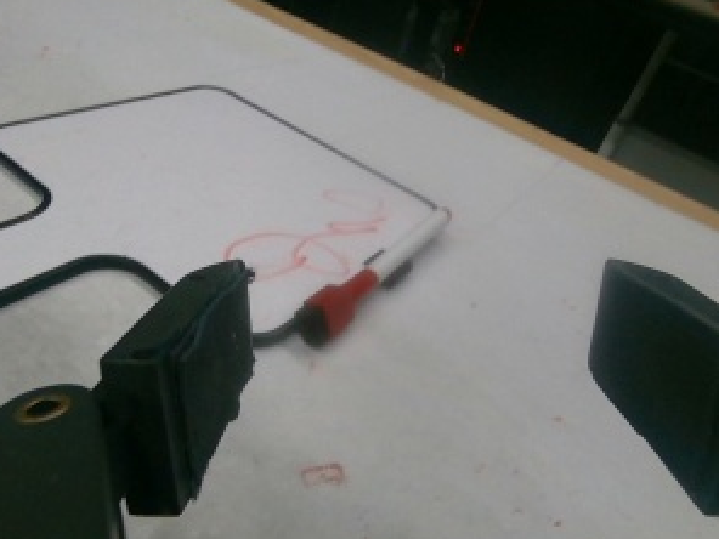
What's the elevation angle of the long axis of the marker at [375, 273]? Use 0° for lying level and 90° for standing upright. 4 degrees
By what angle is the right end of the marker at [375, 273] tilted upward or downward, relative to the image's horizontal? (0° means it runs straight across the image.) up by 39 degrees
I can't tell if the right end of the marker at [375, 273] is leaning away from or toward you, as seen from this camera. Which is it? away
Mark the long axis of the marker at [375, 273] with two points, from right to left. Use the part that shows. [450, 212] and [301, 334]
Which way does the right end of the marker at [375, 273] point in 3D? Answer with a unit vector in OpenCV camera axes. [0.51, -0.39, 0.77]
